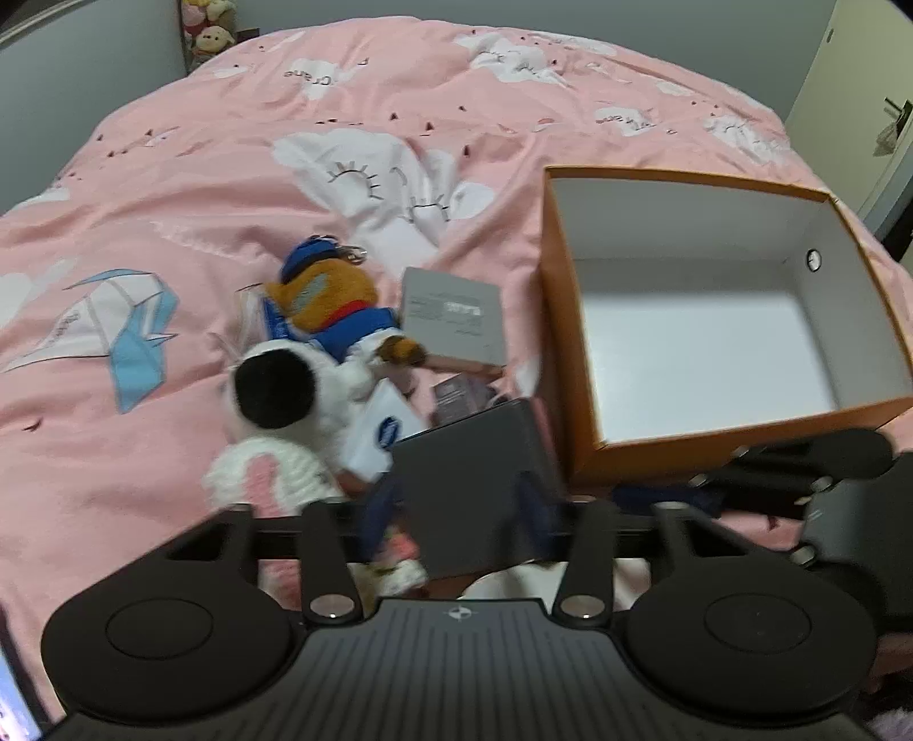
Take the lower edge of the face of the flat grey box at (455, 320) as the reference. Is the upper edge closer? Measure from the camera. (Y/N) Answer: N
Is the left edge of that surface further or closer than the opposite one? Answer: Closer.
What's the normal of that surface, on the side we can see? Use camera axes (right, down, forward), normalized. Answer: [0.30, -0.49, -0.82]
